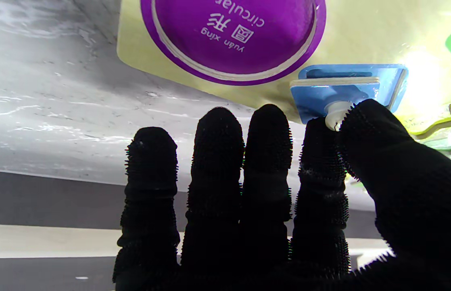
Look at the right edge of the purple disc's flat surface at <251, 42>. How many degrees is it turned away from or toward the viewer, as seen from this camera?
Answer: 2 degrees toward the viewer
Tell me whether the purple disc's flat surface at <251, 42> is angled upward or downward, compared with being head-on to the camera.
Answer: downward
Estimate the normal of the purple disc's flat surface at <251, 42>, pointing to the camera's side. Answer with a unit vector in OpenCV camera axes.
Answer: (-0.06, 0.94, -0.34)
